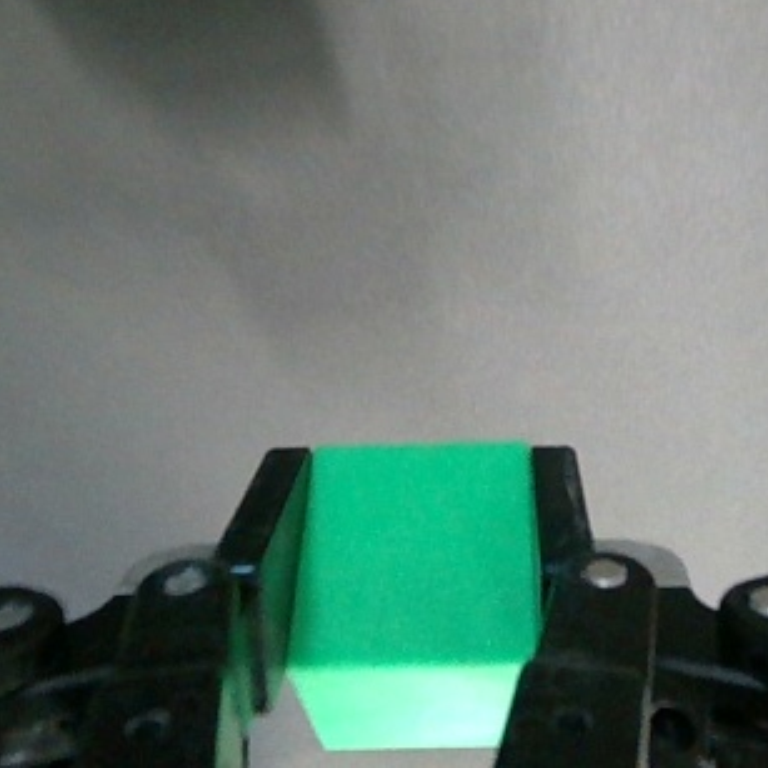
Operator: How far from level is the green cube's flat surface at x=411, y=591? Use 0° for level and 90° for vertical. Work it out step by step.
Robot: Normal (right, down, forward): [-0.07, -0.42, -0.91]
Up: [0.06, 0.82, -0.57]
Result: 80 deg.
